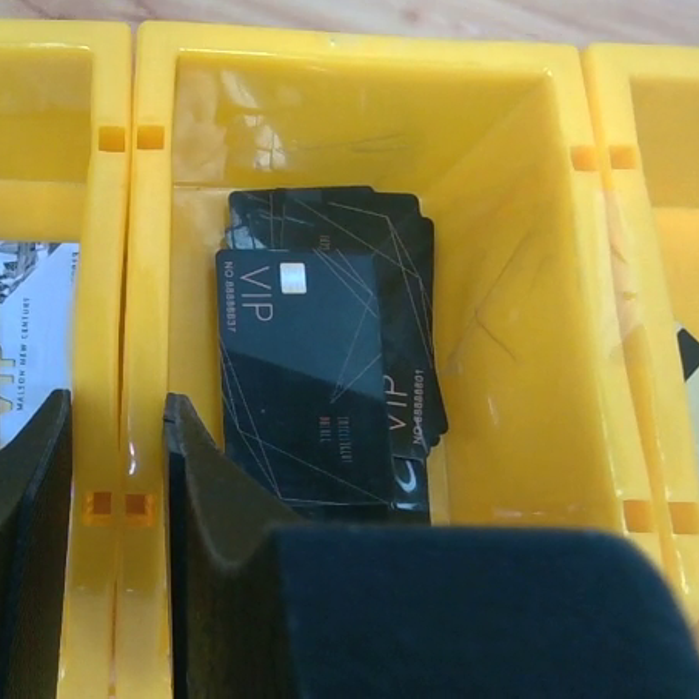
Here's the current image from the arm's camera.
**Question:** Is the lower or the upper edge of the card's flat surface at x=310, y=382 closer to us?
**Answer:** The lower edge

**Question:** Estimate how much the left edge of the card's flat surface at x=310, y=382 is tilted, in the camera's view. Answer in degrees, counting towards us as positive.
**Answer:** 14

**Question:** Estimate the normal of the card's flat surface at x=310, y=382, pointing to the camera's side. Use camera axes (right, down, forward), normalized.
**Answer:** [0.29, -0.24, -0.93]

